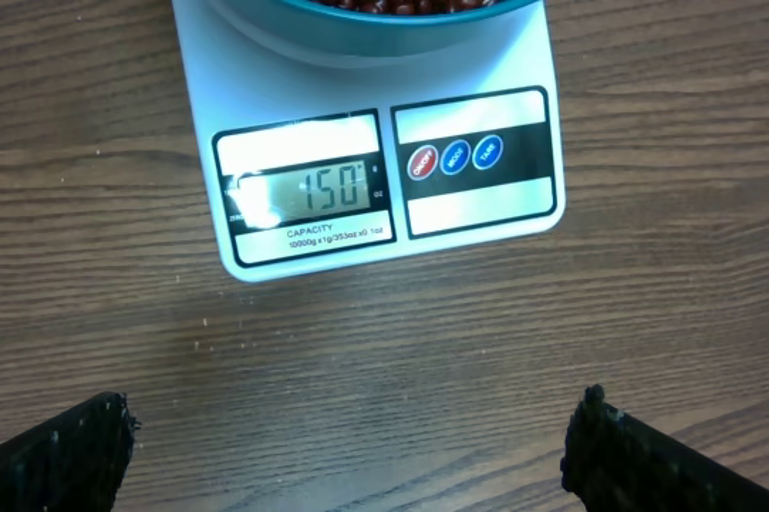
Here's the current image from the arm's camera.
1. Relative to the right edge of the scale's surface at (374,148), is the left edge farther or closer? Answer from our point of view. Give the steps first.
Normal (right, down, forward): (0.16, 0.13, -0.98)
Result: Closer.
